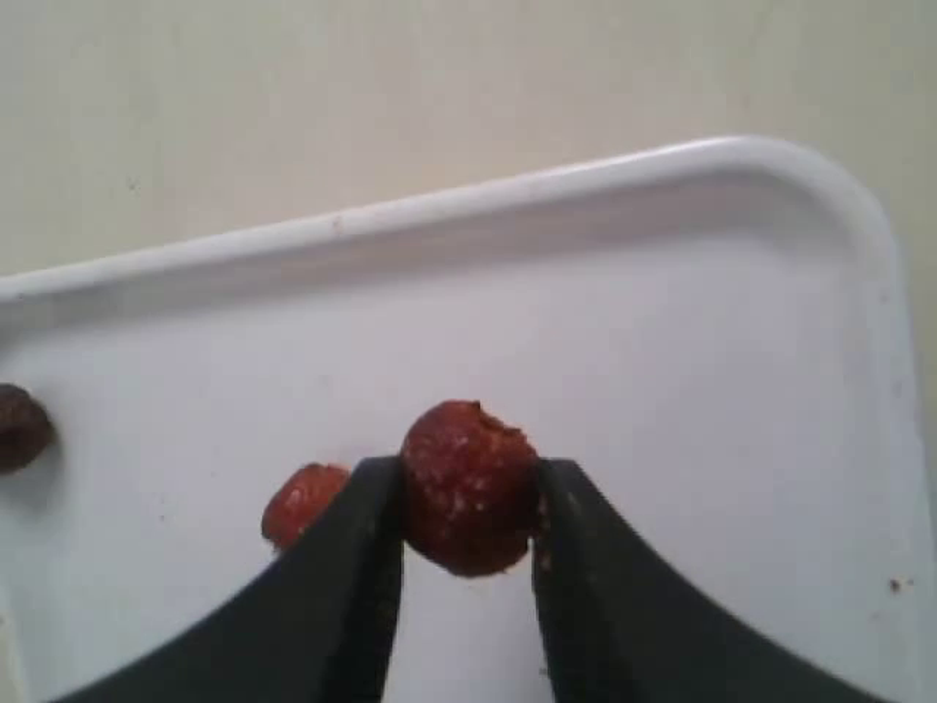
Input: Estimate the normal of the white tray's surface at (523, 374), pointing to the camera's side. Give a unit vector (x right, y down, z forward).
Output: [-0.32, 0.19, -0.93]
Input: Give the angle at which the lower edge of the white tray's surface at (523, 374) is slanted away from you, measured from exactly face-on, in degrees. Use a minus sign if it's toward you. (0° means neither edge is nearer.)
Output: 13
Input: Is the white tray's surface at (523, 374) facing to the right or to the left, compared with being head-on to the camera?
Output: Left
